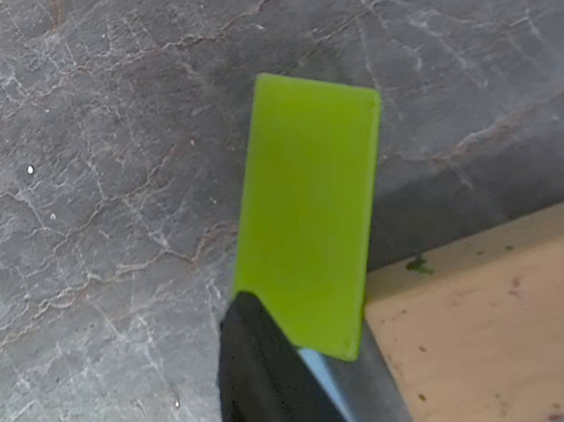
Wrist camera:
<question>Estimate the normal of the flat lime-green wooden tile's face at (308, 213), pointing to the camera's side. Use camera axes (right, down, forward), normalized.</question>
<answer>[-0.02, 0.08, -1.00]</answer>
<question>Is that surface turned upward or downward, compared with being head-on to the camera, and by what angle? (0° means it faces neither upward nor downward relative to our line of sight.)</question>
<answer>downward by 5°</answer>
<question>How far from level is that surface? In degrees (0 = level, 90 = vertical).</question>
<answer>1°</answer>
